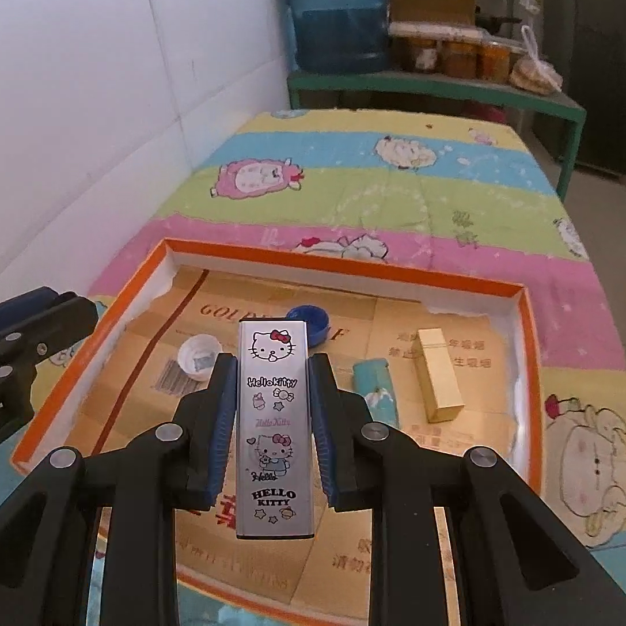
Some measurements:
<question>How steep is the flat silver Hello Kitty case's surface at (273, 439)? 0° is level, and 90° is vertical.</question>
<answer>14°</answer>
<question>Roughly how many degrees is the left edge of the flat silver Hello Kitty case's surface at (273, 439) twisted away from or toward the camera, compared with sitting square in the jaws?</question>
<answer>away by 2°</answer>
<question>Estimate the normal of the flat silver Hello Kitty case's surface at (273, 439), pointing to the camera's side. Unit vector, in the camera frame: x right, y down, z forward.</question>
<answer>(0.06, -0.46, -0.88)</answer>
